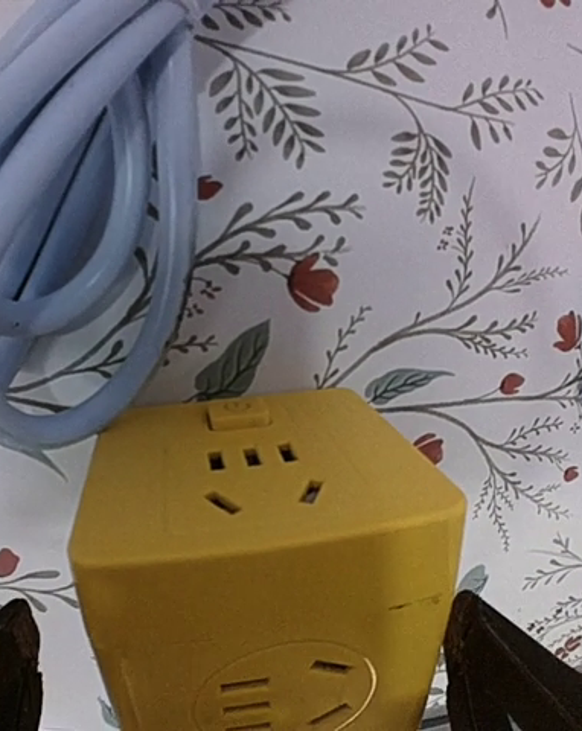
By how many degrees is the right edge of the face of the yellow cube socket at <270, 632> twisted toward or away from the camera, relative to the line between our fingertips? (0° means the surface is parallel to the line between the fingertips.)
away by 7 deg
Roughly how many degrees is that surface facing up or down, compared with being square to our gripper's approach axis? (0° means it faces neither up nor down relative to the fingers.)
up by 11 deg
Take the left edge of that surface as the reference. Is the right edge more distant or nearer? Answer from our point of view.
more distant
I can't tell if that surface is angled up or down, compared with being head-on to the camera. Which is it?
down
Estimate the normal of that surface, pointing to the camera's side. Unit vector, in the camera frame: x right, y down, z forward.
(0.23, 0.24, -0.94)
